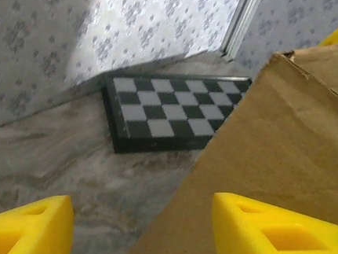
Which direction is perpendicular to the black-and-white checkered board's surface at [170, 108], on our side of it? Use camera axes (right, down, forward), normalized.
[0.26, -0.70, -0.66]
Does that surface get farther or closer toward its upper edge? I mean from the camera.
farther
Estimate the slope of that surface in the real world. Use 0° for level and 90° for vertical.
0°
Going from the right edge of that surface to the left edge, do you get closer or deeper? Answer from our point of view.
closer
